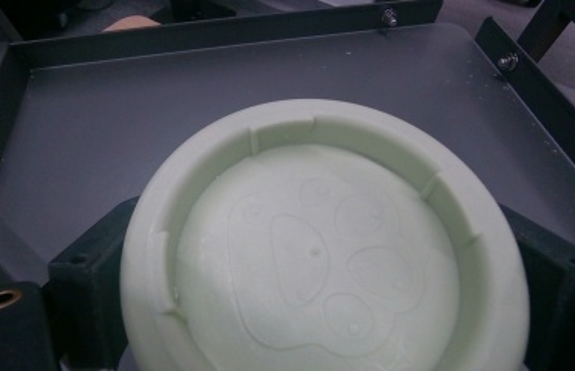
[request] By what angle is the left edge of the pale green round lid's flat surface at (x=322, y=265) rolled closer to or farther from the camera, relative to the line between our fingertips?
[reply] closer to the camera by 1 degree
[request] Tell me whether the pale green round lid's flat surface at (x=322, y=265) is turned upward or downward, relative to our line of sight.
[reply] upward
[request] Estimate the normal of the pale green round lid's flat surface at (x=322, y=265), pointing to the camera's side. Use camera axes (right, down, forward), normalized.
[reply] (0.06, -0.52, -0.85)
